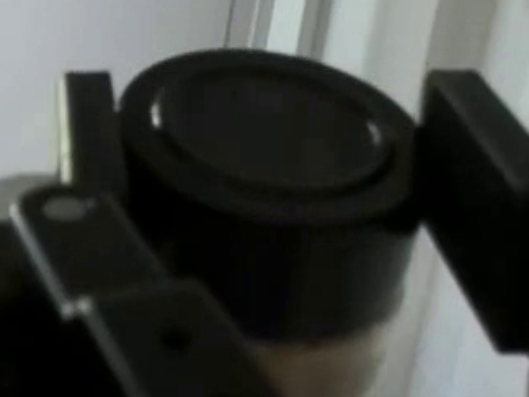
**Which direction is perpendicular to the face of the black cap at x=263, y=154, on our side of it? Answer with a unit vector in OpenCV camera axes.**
x=0.20, y=-0.83, z=-0.53

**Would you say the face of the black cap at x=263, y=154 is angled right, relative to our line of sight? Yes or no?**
Yes.

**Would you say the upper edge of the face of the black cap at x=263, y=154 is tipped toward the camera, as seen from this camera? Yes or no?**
No.

